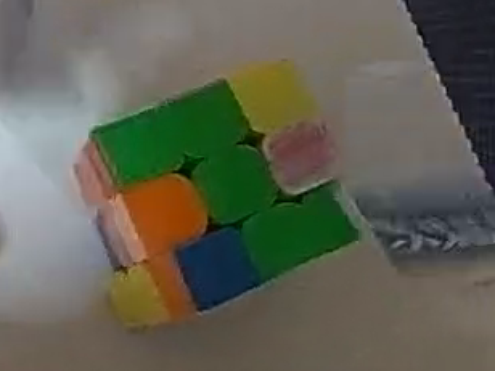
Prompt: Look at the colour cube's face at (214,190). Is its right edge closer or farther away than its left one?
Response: farther away

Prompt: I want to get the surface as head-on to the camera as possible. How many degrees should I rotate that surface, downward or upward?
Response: turn it downward by 12 deg

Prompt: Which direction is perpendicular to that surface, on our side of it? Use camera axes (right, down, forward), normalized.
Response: (0.29, -0.21, -0.93)

